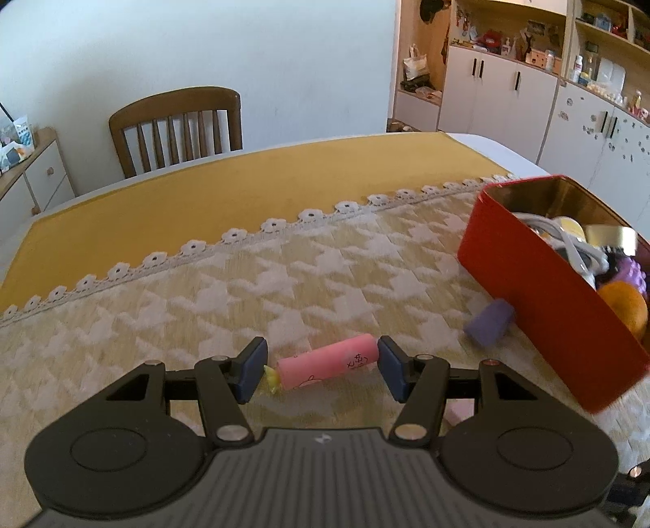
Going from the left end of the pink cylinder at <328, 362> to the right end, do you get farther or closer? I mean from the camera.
Farther.
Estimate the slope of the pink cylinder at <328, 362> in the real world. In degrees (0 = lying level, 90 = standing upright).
4°.
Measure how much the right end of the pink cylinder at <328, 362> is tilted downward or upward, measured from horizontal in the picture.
Upward by 20°.
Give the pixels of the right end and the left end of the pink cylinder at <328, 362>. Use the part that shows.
<377, 343> and <279, 379>
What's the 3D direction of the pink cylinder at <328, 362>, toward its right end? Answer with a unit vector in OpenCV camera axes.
(0.93, -0.28, 0.25)
